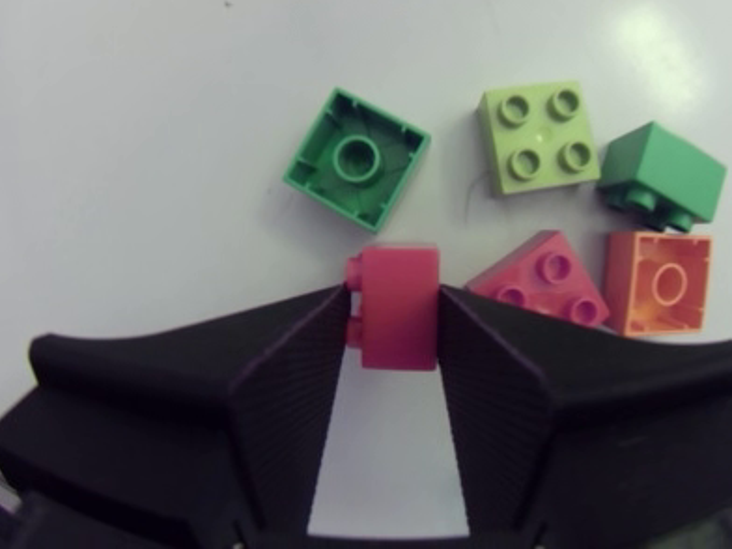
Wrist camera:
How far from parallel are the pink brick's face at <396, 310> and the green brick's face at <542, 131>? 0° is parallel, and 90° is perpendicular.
6°.

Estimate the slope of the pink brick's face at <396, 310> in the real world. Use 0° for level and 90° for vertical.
4°.

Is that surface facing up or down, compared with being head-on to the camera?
Down.

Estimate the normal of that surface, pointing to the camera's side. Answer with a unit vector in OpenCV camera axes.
[-0.07, 0.09, -0.99]

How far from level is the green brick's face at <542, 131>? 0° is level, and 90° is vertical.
2°.

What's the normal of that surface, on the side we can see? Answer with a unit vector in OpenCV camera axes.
[-0.18, 0.10, -0.98]

